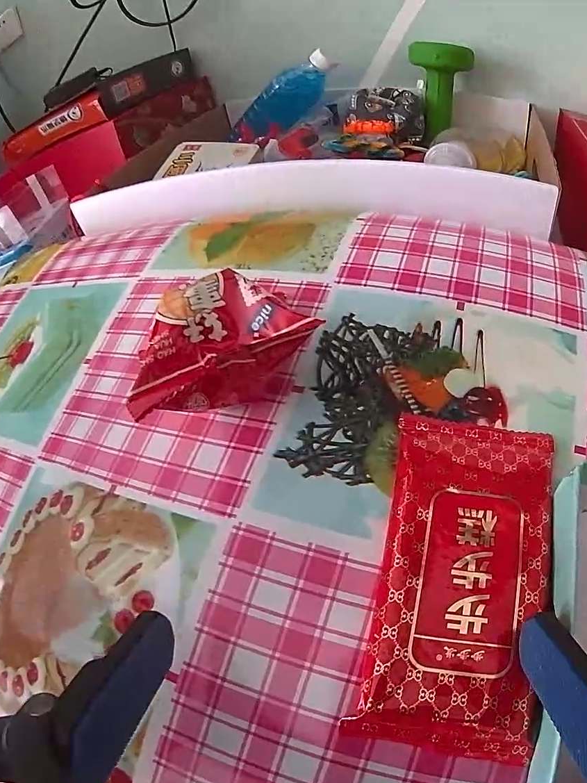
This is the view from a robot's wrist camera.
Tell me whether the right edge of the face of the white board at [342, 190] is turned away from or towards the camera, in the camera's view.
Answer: Towards
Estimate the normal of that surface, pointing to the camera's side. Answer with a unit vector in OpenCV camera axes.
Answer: [-0.38, 0.49, -0.79]
